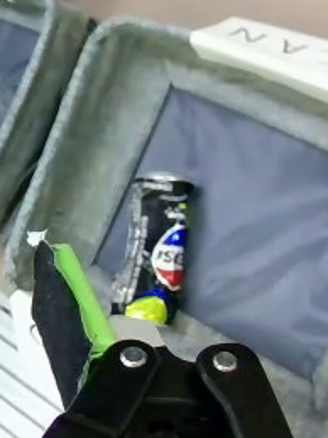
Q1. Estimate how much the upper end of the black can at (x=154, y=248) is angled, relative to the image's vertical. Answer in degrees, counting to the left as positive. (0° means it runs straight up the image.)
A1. -8

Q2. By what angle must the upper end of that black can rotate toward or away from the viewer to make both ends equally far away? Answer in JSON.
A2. {"turn": "toward", "degrees": 6}

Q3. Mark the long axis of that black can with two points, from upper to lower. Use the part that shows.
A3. (x=163, y=174) and (x=143, y=321)

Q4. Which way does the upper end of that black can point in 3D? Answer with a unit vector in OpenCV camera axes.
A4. [0.11, -0.98, 0.15]

